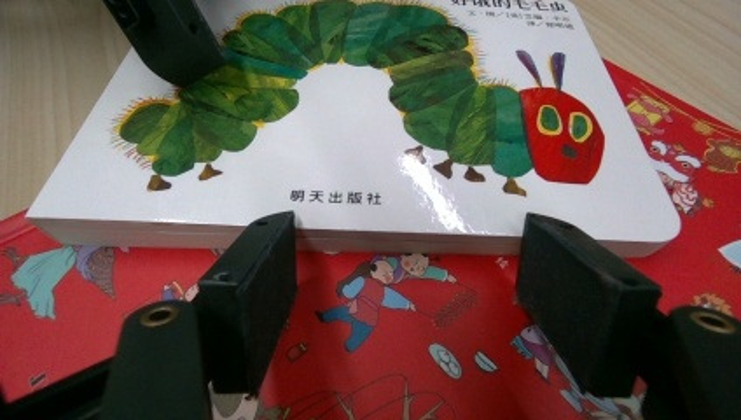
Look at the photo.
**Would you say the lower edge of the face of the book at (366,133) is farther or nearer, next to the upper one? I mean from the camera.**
Nearer.

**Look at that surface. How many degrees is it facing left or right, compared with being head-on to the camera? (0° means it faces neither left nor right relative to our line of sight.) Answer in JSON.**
{"direction": "right", "degrees": 2}

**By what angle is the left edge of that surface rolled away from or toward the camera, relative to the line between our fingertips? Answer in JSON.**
{"direction": "toward", "degrees": 1}

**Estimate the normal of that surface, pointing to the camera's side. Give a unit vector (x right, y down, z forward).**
x=0.03, y=-0.53, z=-0.85

